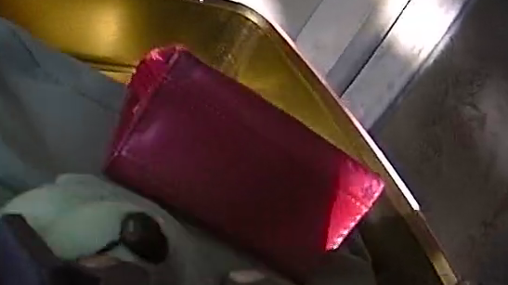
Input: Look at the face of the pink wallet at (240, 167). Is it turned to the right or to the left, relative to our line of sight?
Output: right
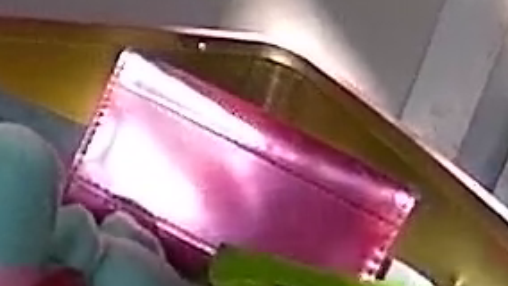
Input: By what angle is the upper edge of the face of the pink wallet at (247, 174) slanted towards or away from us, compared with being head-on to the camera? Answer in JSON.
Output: {"direction": "none", "degrees": 0}
